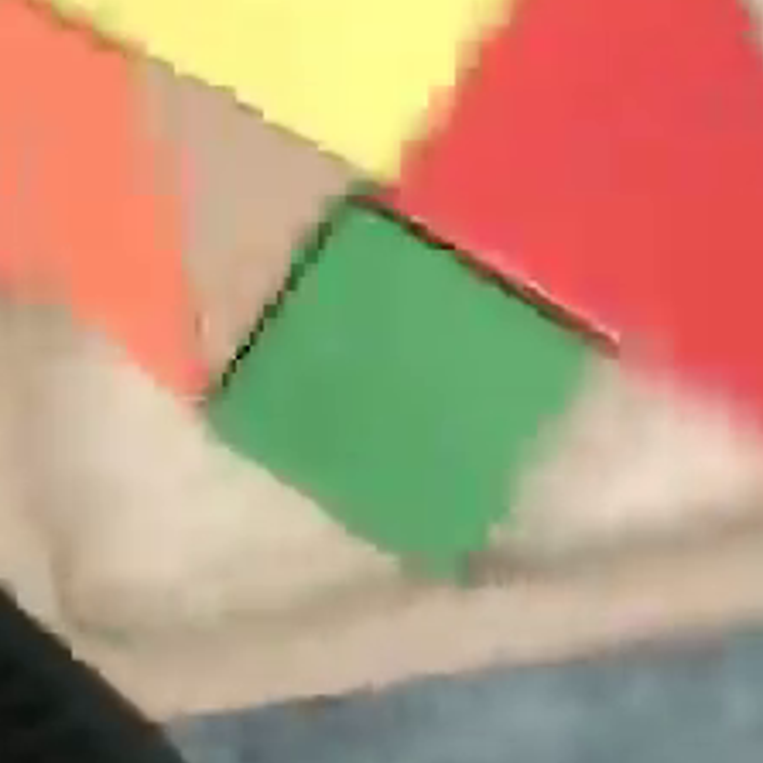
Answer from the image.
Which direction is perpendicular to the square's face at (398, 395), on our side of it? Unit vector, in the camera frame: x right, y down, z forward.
x=0.23, y=0.07, z=-0.97
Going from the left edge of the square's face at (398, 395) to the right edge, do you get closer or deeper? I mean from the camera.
deeper
